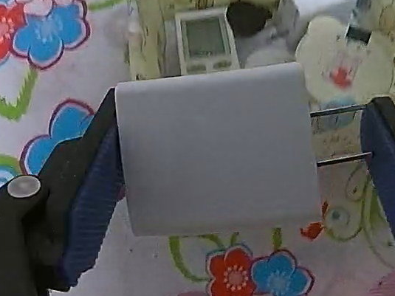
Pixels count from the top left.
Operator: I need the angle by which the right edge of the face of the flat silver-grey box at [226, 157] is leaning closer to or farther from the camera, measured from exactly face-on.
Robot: closer by 4°
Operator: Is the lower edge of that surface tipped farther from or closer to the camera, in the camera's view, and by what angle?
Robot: farther by 1°
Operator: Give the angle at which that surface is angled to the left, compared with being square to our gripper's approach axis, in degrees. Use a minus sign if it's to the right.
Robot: 3
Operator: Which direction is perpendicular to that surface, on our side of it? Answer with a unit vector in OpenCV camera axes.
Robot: x=-0.13, y=0.00, z=-0.99
